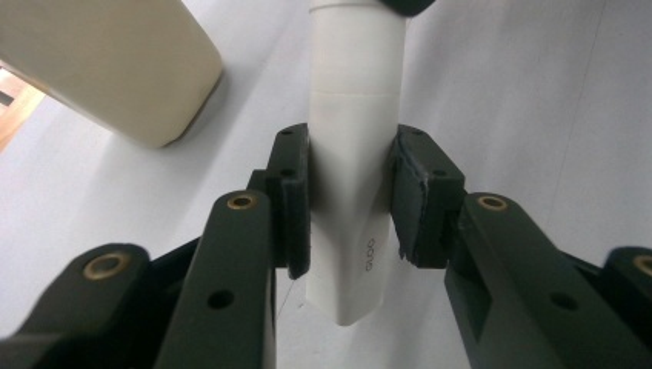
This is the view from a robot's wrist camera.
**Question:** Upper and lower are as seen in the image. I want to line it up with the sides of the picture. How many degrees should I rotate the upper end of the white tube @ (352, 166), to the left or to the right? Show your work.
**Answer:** Ends: upper (360, 0); lower (344, 325)
Result: Turn it left by 3°

